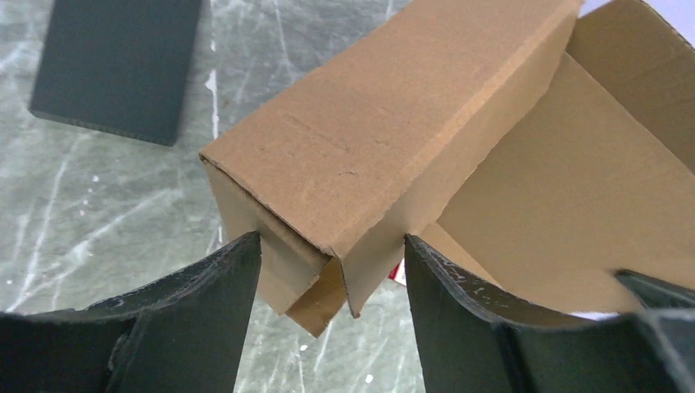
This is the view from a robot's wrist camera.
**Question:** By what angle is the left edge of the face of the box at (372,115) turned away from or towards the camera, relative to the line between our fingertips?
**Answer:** 2 deg away from the camera.

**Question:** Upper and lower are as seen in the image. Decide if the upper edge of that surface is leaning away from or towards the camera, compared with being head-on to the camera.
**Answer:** Away from the camera.

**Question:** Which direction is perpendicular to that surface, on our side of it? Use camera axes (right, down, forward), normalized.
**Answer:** [-0.03, -0.52, -0.85]

